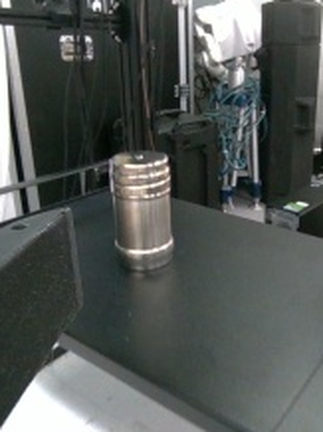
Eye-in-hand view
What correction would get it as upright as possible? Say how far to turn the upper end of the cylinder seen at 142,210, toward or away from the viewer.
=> Turn it away from the viewer by 2 degrees
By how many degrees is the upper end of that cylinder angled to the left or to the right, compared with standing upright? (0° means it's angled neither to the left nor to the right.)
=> Right by 2 degrees
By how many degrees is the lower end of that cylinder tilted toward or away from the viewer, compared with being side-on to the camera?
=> Away by 23 degrees
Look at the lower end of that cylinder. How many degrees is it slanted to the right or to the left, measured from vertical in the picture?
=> Right by 1 degree
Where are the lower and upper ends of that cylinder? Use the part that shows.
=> 144,270 and 141,151
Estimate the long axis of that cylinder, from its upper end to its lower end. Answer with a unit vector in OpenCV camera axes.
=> (0.01, 0.92, 0.39)
